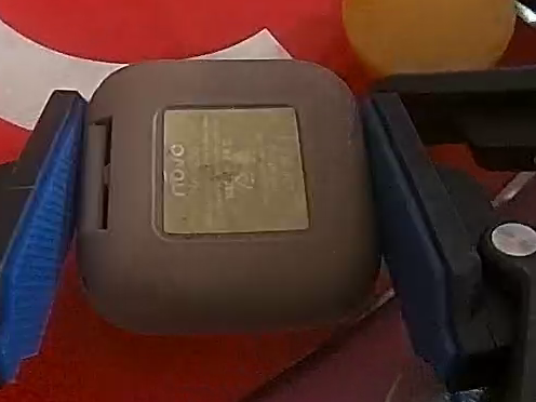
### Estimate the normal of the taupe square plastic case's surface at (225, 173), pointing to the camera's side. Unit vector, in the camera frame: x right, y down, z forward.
x=0.12, y=-0.34, z=-0.93

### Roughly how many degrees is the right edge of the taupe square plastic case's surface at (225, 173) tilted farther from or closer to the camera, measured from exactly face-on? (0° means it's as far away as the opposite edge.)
4 deg farther

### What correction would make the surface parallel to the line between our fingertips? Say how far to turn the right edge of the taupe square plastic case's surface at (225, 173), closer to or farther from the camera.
turn it 3 deg closer to the camera

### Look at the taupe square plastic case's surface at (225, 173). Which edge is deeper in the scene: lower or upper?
upper

